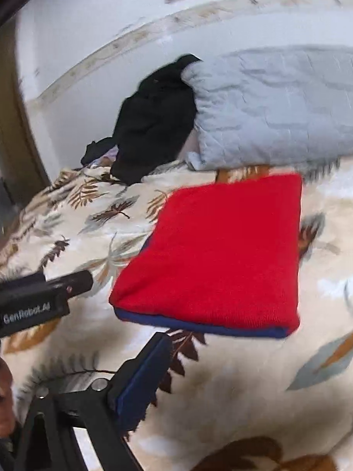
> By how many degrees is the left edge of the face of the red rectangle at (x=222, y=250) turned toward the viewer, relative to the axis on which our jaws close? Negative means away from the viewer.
-2
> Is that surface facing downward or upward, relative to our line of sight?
Up.
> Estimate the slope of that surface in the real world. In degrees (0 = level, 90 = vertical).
5°.
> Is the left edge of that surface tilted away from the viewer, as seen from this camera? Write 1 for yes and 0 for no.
1
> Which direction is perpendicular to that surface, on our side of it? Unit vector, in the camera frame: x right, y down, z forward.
(-0.29, -0.74, -0.61)
